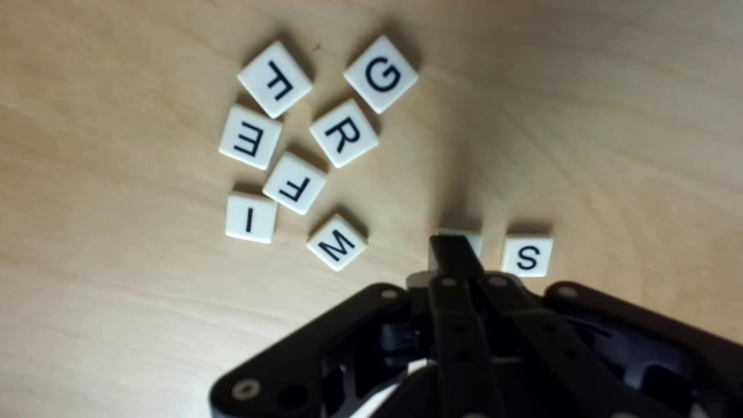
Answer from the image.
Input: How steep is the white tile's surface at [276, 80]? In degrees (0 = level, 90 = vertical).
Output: 1°.
